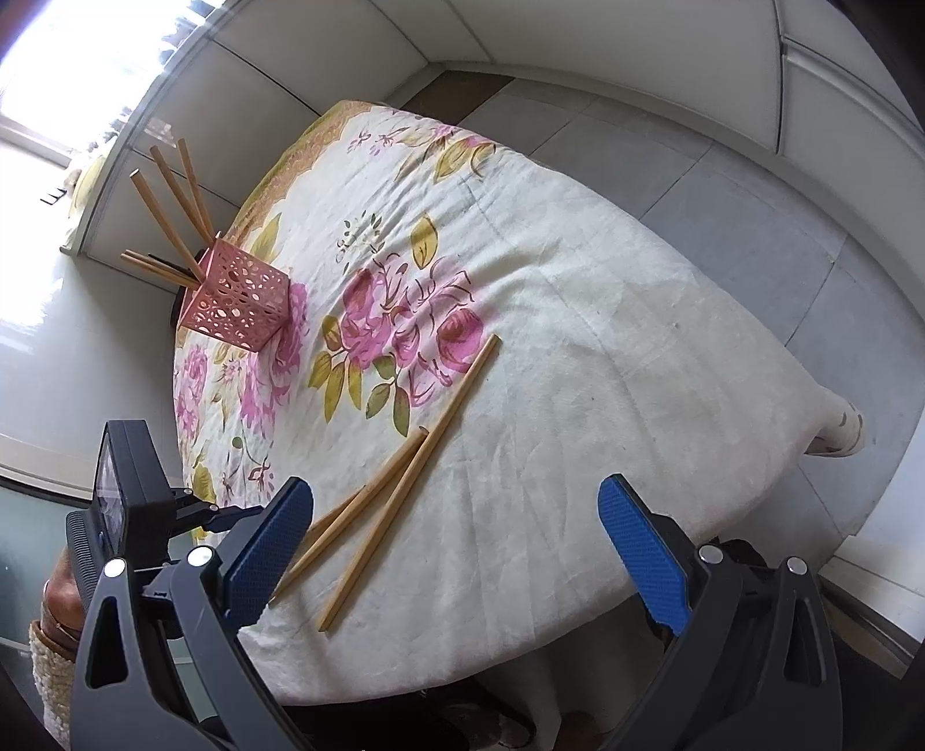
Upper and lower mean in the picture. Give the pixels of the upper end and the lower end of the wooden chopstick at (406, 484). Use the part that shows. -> (494, 334) and (318, 630)
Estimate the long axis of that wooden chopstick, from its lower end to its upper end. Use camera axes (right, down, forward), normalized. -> [0.50, -0.86, -0.02]
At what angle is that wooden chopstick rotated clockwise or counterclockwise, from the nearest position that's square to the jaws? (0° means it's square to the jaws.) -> 31° clockwise
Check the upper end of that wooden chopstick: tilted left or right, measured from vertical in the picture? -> Right
